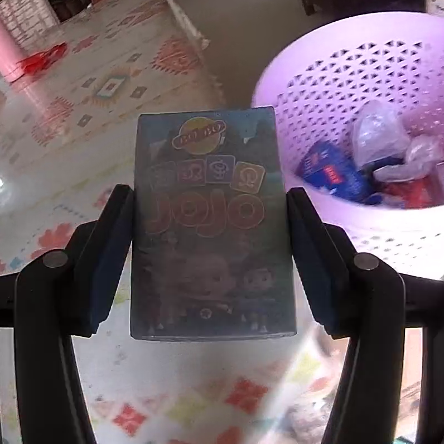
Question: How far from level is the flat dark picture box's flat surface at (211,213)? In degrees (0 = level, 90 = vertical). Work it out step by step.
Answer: Normal (right, down, forward): (-0.06, -0.33, -0.94)
Up: (-0.33, -0.49, -0.81)
Result: 20 deg.

